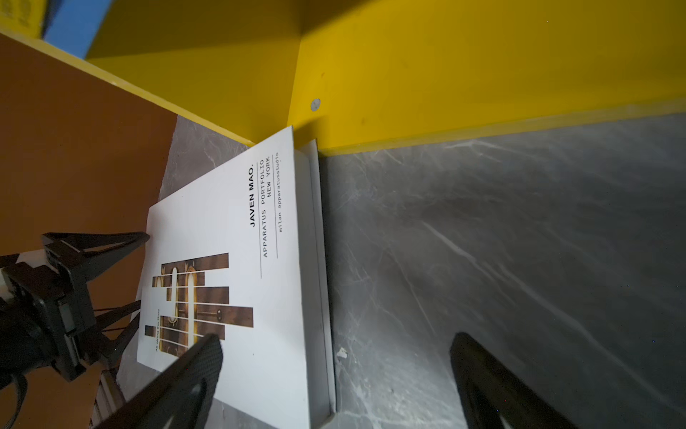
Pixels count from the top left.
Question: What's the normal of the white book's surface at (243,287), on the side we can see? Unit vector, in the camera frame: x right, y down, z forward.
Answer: [-0.57, -0.08, -0.82]

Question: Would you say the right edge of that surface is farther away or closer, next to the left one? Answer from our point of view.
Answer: Closer.

